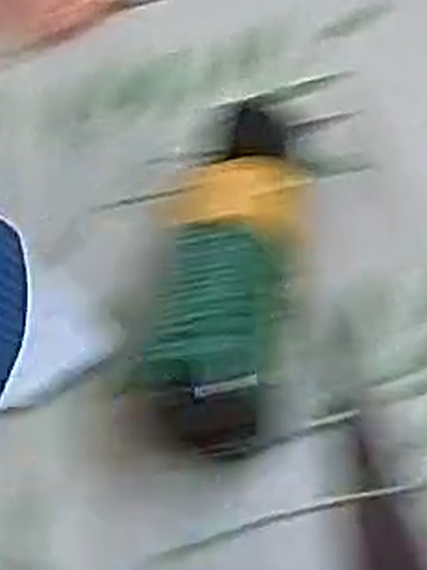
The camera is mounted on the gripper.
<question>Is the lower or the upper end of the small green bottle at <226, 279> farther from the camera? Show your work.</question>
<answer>Ends: lower <188, 452>; upper <265, 104>
Axis, upper to lower (right, down, forward): x=-0.18, y=0.78, z=-0.59
Result: Upper.</answer>
